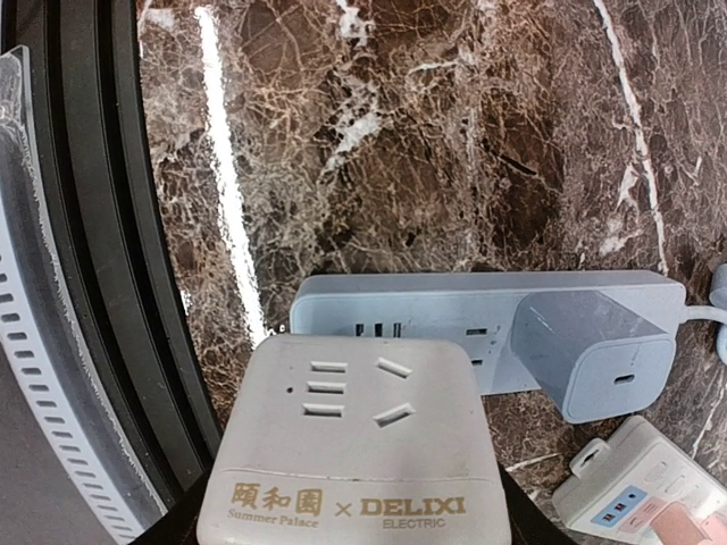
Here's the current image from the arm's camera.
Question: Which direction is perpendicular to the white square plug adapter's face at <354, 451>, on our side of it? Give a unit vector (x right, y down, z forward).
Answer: [0.03, -0.85, -0.53]

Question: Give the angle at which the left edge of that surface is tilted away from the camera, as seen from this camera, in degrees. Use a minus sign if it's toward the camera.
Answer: -1

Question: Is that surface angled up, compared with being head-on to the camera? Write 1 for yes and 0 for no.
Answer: 1

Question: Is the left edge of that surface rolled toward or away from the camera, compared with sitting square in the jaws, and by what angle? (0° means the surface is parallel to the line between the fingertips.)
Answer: toward by 1°

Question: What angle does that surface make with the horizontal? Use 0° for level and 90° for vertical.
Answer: 75°

